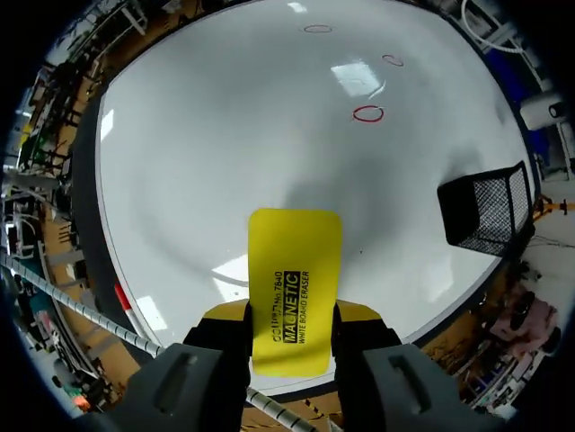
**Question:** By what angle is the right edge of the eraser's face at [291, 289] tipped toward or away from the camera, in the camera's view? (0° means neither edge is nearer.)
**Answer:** 2° away

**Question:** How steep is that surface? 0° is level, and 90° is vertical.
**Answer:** 7°

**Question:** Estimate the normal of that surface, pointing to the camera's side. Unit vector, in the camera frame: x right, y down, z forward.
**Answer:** [0.01, -0.10, -0.99]

